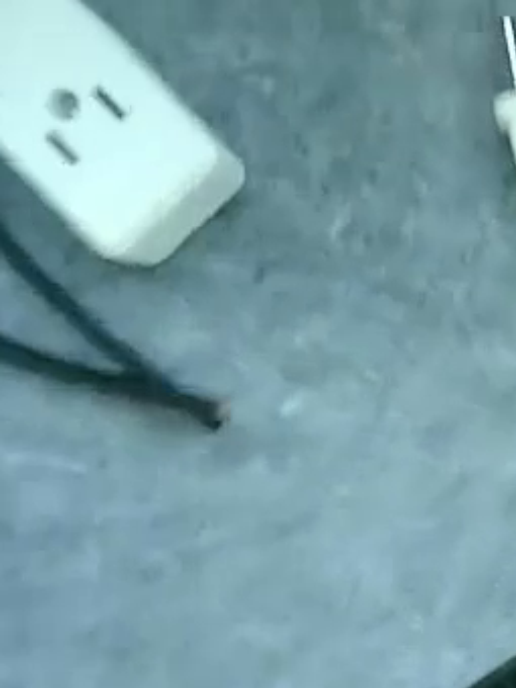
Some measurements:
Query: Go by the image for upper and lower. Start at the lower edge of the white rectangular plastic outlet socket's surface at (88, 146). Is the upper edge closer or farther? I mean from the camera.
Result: farther
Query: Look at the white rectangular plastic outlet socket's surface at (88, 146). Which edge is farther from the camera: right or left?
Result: the left edge
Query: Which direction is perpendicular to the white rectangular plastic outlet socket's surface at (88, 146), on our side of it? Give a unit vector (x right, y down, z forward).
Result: (-0.10, -0.28, -0.96)
